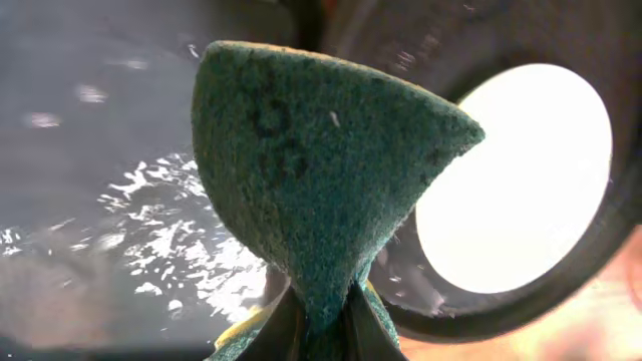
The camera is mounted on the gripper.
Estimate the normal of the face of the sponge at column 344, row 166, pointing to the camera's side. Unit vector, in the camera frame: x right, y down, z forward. x=0.11, y=0.09, z=-0.99
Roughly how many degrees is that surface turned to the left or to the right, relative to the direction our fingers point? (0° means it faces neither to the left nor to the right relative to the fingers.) 7° right
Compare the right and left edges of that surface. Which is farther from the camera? Right
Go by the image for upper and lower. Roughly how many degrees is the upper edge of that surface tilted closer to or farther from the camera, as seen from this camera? 3° closer
